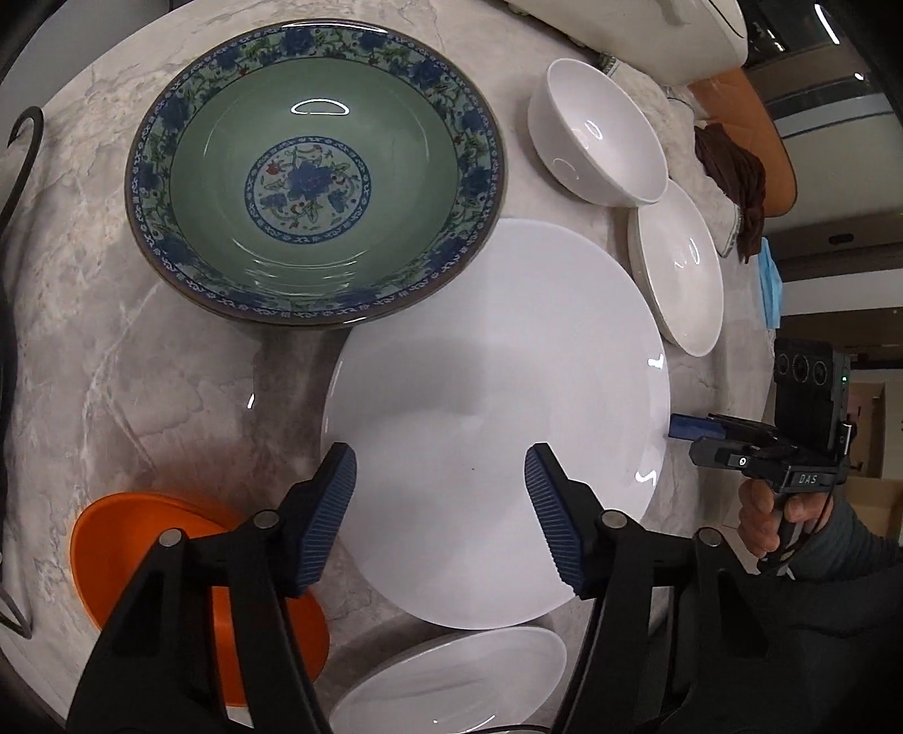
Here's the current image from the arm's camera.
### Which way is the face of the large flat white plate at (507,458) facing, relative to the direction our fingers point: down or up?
up

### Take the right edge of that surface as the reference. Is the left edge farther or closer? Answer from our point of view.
closer

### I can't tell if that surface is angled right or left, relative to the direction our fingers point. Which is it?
right

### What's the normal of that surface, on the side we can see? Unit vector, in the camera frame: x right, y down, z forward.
[0.40, -0.02, -0.92]

